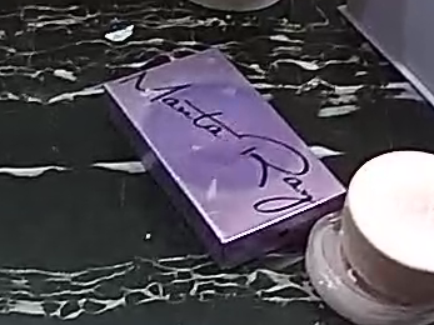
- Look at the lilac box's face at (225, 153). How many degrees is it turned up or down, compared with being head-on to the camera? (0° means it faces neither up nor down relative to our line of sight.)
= 45 degrees up
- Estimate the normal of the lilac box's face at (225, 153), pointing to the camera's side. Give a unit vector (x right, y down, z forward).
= x=0.06, y=-0.69, z=-0.72
